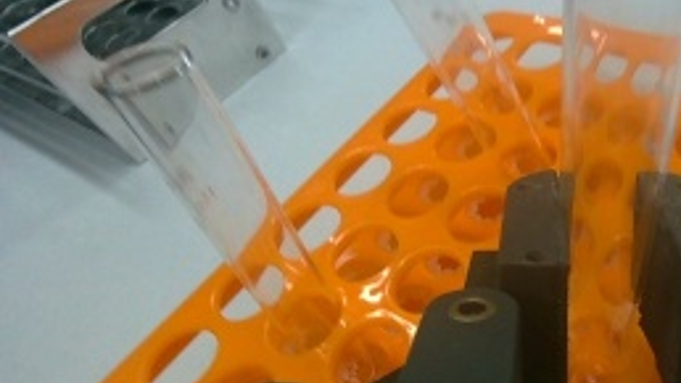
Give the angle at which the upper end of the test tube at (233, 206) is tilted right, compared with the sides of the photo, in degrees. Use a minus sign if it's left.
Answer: -33
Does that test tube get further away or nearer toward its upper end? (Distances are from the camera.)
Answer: nearer
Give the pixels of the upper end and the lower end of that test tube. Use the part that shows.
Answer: (130, 49) and (323, 341)
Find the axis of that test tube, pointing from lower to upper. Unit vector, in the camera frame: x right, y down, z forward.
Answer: [-0.28, -0.69, -0.67]
